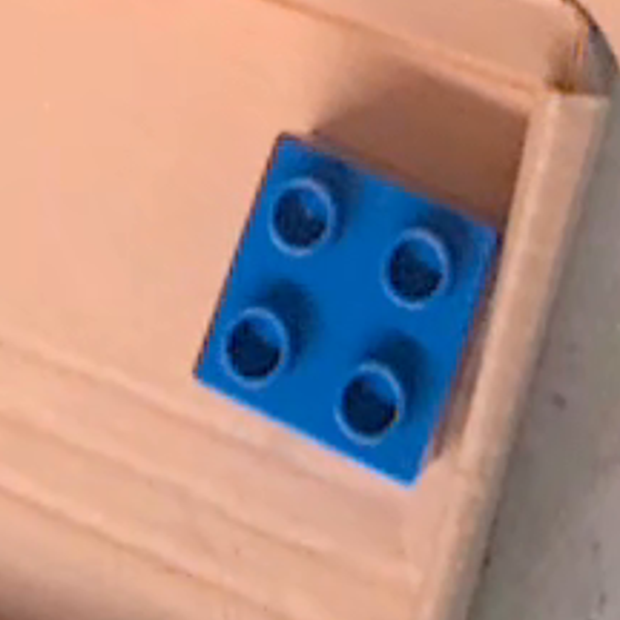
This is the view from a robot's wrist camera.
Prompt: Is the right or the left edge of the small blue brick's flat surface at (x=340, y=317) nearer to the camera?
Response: right

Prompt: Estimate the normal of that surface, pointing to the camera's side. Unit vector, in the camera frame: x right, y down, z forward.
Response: [-0.22, 0.06, -0.97]

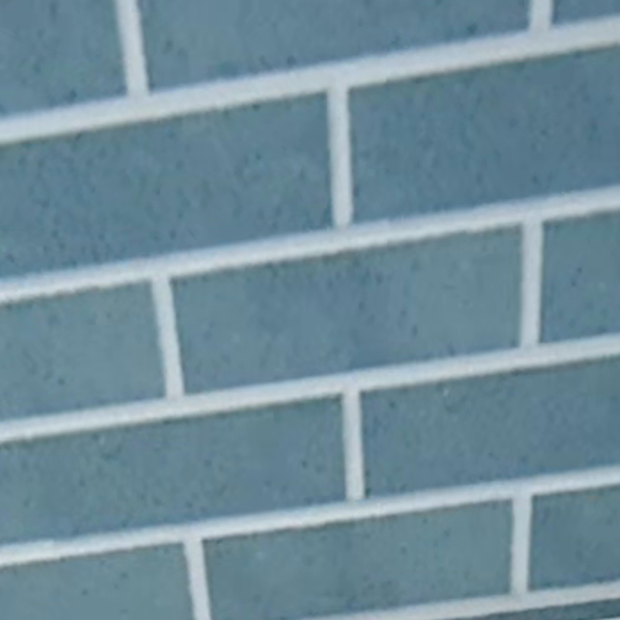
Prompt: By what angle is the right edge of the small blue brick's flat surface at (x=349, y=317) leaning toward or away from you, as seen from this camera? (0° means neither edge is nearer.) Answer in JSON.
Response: {"direction": "away", "degrees": 4}

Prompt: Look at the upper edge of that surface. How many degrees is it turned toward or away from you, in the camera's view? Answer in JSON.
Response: {"direction": "toward", "degrees": 10}

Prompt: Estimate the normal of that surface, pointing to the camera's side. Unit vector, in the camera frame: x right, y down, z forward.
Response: [0.05, 0.17, -0.98]

